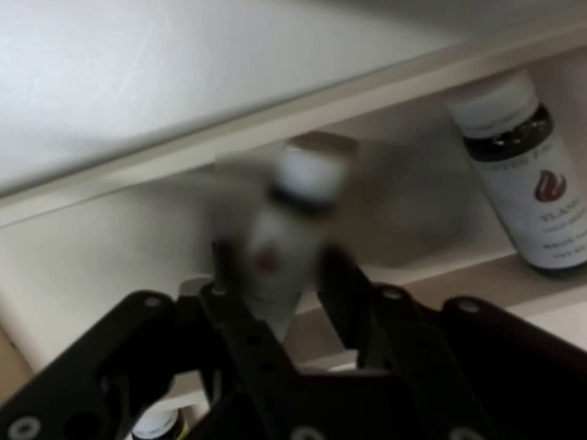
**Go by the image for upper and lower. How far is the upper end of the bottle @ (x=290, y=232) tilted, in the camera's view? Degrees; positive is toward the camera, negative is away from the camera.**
13

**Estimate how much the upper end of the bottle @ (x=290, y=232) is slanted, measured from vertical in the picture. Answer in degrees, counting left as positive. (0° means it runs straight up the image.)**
-19

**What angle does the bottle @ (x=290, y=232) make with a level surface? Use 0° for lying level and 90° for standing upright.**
7°.

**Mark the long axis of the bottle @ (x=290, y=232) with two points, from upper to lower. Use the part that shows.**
(x=325, y=131) and (x=255, y=330)

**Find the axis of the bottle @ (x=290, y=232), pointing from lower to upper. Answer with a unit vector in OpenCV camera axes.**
x=0.31, y=-0.93, z=-0.18

